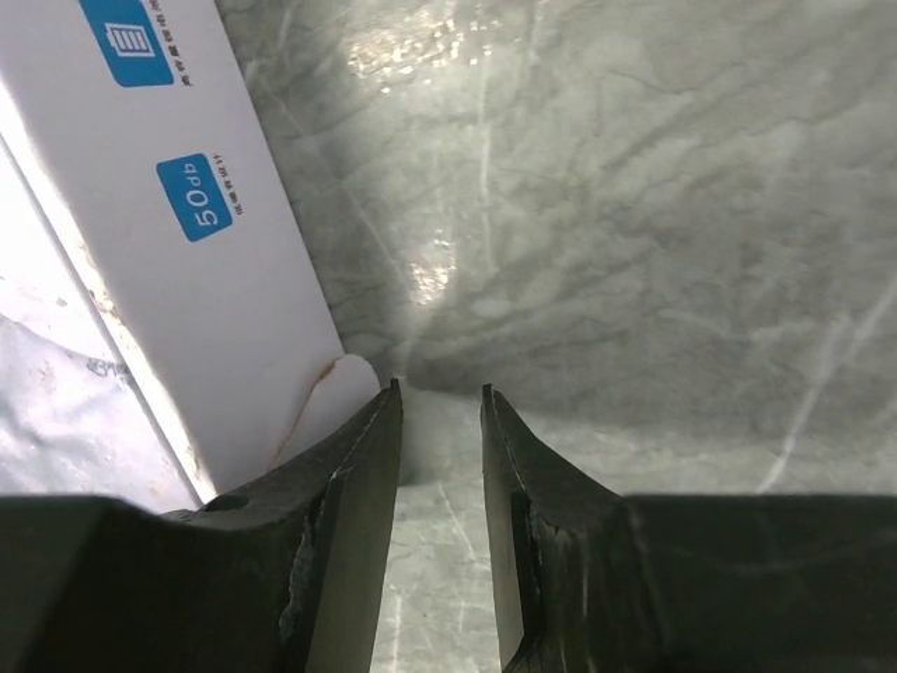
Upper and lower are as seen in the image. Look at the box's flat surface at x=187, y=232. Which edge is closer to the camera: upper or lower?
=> lower
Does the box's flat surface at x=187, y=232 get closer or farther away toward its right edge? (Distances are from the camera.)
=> farther away
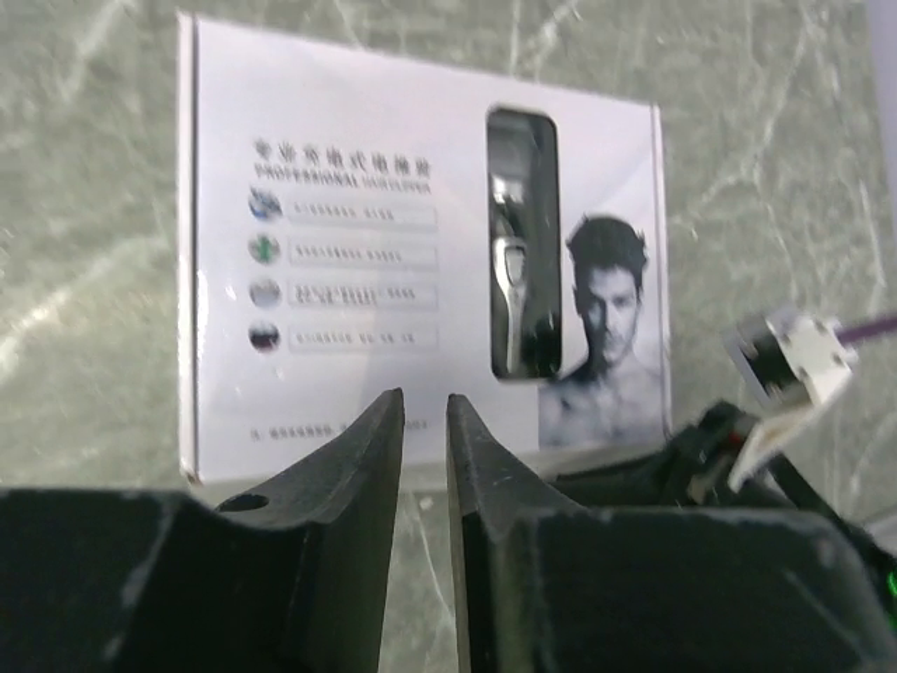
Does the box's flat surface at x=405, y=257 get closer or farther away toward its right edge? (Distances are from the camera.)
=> farther away
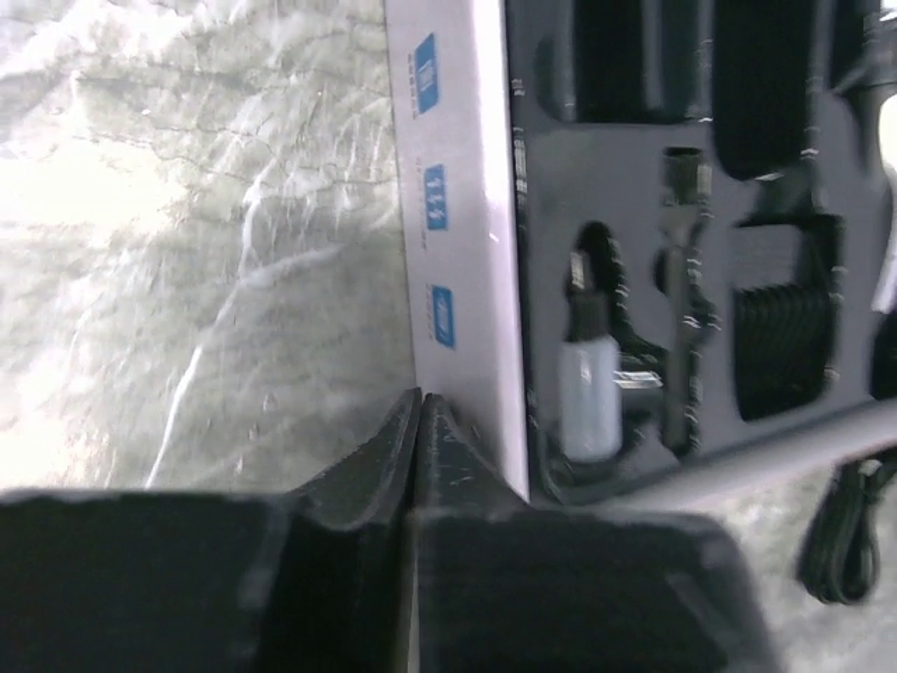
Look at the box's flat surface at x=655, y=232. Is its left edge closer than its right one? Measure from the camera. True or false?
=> true
